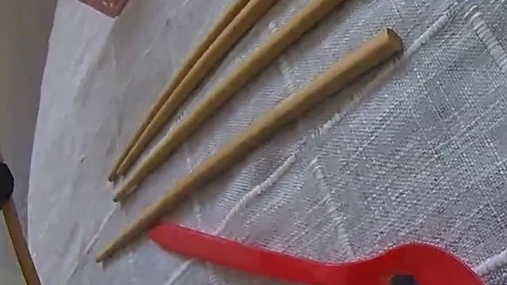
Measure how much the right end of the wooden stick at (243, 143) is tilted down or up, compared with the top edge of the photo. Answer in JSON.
{"direction": "up", "degrees": 37}
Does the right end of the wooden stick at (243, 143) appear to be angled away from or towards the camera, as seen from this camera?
Towards
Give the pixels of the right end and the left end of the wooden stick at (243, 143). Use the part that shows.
(397, 35) and (97, 261)
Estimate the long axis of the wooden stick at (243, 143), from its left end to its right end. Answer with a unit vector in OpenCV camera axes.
(0.60, -0.42, -0.68)
